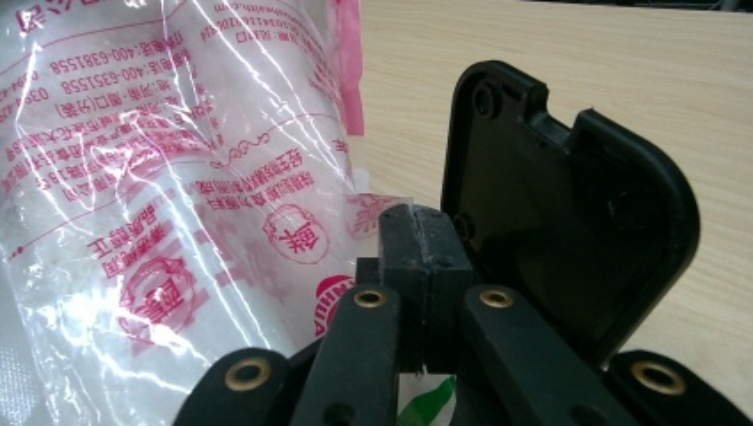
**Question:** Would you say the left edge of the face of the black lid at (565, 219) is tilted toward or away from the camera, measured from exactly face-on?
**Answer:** Away.

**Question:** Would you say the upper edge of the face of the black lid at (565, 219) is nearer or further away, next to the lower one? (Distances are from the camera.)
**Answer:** Nearer.

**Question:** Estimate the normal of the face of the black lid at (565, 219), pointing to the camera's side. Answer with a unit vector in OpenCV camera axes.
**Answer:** [-0.92, 0.30, -0.25]

